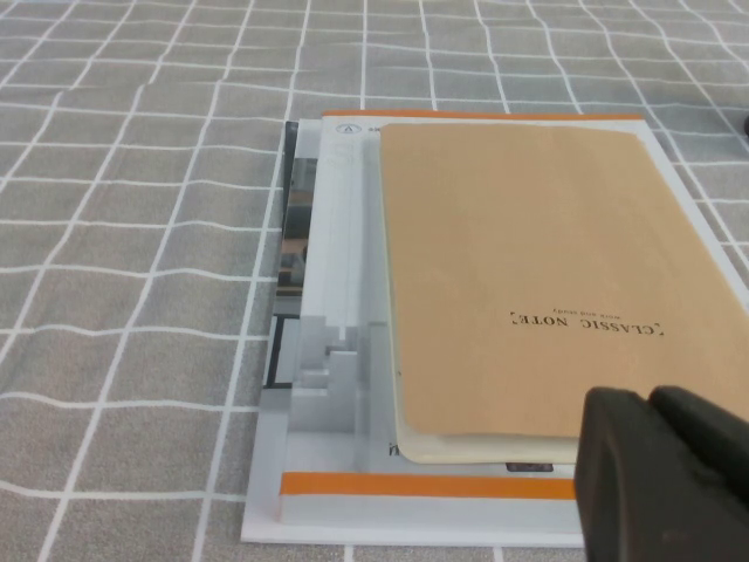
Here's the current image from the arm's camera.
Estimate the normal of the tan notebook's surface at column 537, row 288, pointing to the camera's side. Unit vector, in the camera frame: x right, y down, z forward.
[0.04, -0.78, -0.63]
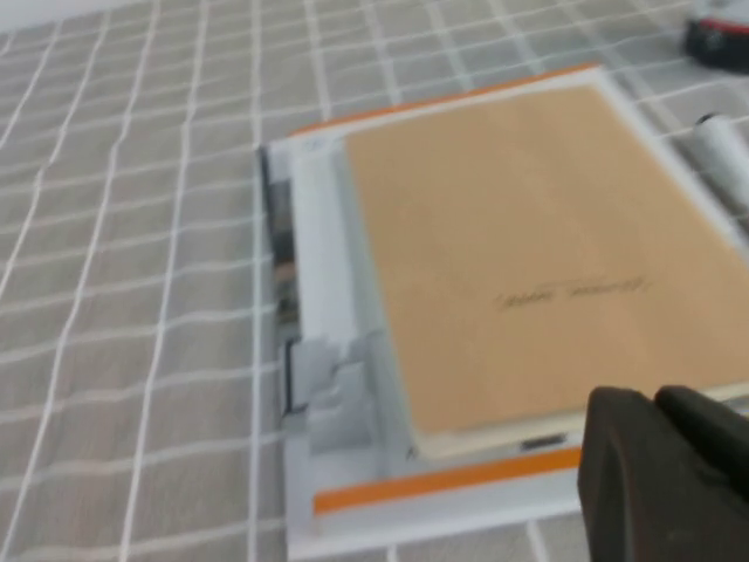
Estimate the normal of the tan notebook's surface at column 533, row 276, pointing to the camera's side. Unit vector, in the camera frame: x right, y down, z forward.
[-0.16, -0.75, -0.64]
